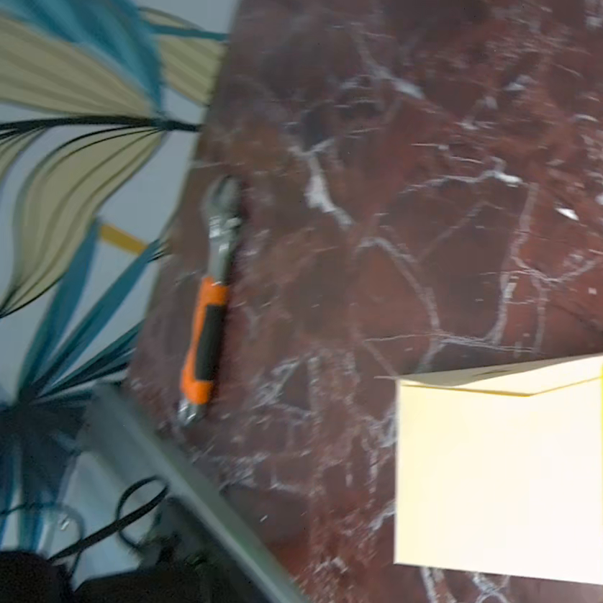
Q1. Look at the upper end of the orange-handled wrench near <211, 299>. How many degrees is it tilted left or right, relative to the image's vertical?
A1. right by 9°

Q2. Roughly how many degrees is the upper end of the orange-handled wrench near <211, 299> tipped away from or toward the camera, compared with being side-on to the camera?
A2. away by 5°

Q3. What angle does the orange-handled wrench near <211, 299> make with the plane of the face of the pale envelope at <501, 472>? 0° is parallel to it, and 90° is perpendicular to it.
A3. 1°

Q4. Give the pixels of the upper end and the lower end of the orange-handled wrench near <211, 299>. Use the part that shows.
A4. <230, 177> and <192, 424>

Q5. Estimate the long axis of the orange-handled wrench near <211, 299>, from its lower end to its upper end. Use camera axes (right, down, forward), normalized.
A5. [0.14, -0.98, 0.10]

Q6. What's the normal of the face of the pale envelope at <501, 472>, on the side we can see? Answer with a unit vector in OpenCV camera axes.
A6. [-0.88, -0.16, -0.45]

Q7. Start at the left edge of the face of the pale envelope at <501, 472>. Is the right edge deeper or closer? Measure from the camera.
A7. closer

